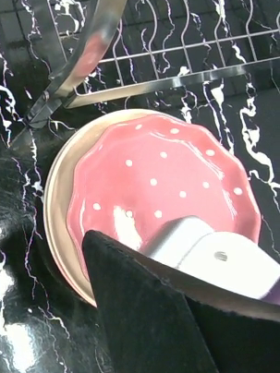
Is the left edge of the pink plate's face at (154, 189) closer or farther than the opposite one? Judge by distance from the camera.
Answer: Closer
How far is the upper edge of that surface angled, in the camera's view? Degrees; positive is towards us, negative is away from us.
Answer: -6
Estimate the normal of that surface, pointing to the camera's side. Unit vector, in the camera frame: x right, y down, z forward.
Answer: [0.52, -0.10, -0.85]
